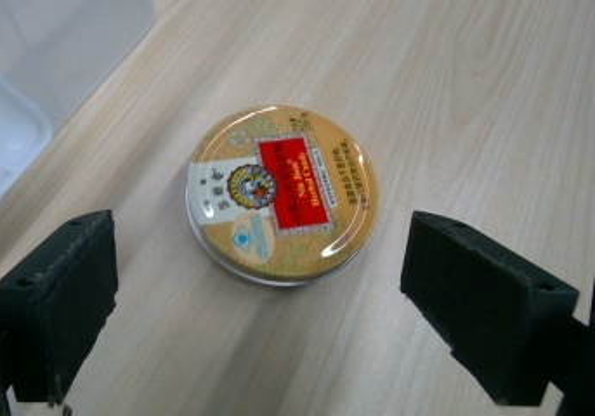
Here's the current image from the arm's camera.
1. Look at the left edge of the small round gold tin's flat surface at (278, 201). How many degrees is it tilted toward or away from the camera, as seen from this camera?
Toward the camera by 11°
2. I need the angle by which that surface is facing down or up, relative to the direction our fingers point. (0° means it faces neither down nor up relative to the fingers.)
Up by 41°
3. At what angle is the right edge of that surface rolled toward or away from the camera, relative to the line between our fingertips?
Away from the camera by 3°
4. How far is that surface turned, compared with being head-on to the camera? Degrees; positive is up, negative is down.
25
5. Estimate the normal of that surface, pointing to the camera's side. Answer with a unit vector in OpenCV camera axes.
(0.21, -0.40, -0.89)
